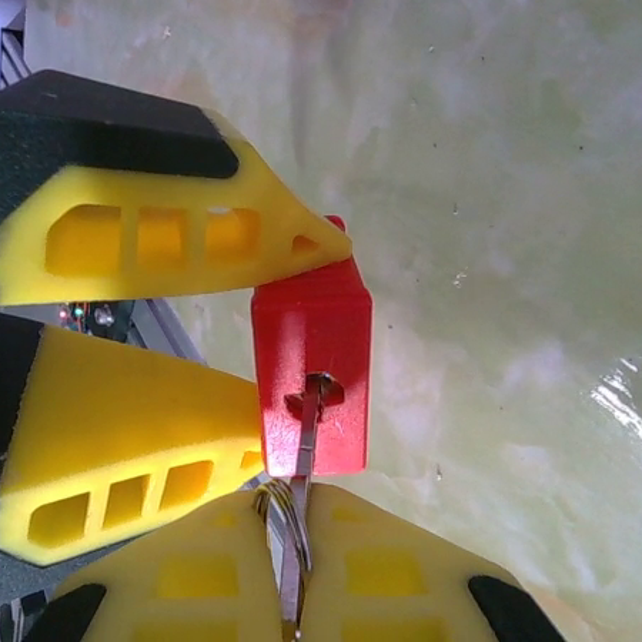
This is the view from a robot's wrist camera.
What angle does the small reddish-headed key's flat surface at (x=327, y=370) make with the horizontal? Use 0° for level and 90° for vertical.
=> 57 degrees.
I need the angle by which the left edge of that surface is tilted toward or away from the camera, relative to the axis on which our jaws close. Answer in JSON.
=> {"direction": "toward", "degrees": 1}
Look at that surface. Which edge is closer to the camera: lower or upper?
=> Upper.
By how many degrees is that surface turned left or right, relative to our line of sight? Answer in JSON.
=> {"direction": "right", "degrees": 7}
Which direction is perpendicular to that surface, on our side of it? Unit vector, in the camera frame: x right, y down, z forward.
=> (0.10, 0.43, -0.90)
